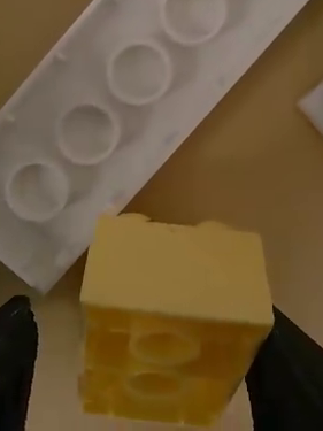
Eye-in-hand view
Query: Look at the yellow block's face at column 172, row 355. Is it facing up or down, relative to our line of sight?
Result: down
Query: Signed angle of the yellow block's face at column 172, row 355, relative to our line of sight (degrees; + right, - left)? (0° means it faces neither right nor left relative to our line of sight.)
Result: -3
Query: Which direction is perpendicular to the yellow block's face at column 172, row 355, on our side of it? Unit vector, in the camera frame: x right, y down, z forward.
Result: (-0.03, 0.68, -0.73)
